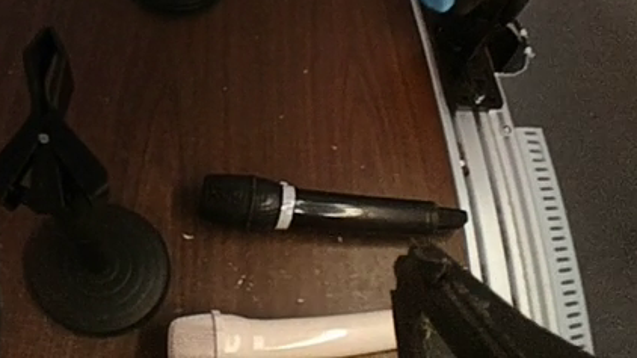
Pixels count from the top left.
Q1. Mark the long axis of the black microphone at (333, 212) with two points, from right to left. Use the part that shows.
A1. (467, 221) and (200, 195)

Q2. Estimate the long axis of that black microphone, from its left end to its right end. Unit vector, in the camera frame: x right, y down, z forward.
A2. (0.94, 0.13, 0.32)

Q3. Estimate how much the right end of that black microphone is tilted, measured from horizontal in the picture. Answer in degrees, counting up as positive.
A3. -6

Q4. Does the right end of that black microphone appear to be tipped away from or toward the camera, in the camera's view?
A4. away

